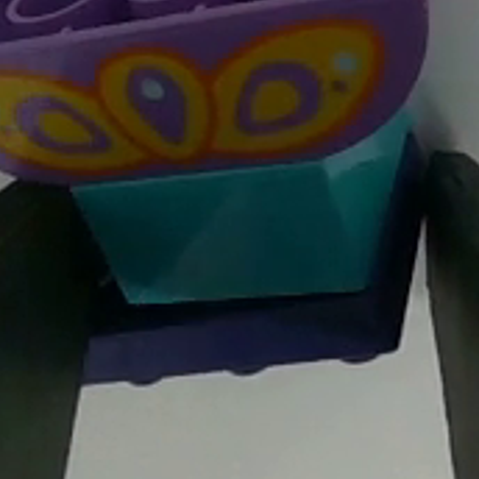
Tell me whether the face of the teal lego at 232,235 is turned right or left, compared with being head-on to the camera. left
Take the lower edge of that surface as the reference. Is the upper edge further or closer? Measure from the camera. closer
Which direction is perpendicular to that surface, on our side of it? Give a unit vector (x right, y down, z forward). x=-0.17, y=0.74, z=-0.65
